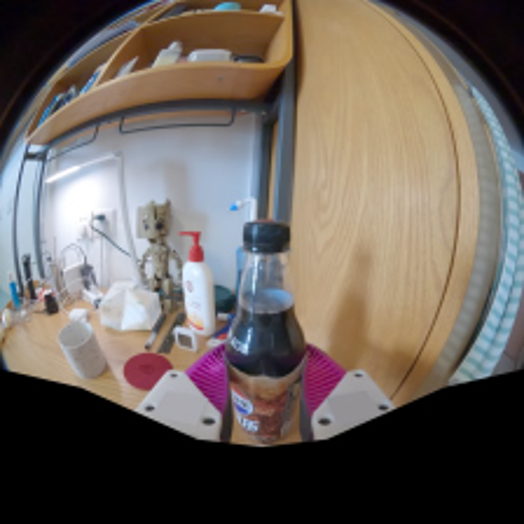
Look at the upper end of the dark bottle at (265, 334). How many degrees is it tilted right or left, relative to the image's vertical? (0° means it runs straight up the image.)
1 degree right

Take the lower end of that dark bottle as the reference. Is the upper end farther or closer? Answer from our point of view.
closer

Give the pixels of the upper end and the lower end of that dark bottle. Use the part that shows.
(266, 221) and (264, 443)

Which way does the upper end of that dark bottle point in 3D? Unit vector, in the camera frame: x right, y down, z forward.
[0.00, -1.00, -0.09]

